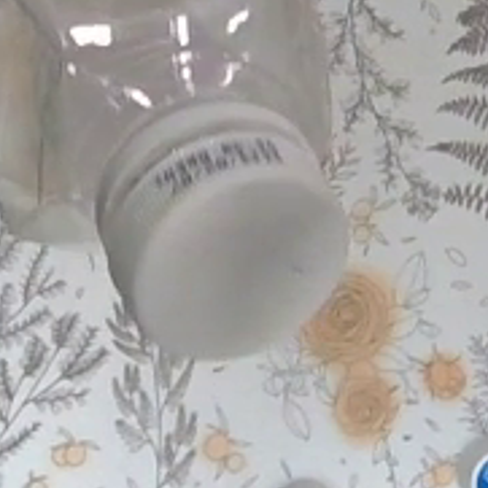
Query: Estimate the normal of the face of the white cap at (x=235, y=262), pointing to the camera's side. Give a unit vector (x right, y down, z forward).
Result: [0.36, 0.64, -0.68]
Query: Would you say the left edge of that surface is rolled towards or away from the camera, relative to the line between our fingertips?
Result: towards the camera
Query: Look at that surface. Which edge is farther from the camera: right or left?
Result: the right edge
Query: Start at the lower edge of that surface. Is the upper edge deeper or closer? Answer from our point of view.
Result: closer
